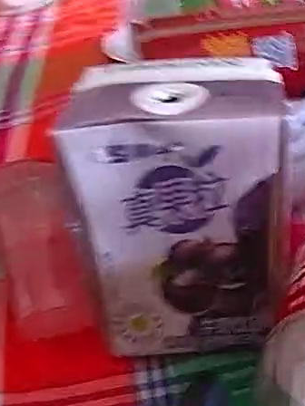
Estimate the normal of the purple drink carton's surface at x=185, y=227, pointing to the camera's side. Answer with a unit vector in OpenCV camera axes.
[-0.11, 0.57, -0.81]

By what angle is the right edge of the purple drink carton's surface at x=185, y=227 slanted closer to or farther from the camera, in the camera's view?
4° closer to the camera

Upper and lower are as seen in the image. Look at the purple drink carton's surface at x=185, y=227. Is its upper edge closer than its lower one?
yes

